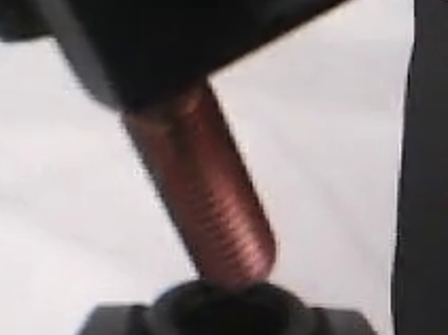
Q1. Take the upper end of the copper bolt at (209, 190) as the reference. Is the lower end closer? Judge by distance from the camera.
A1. no

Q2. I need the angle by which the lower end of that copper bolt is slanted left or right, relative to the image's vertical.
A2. 24° right

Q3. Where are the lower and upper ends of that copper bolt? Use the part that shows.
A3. (252, 286) and (166, 97)

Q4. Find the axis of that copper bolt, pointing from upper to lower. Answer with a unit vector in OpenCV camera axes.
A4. (0.35, 0.80, 0.49)

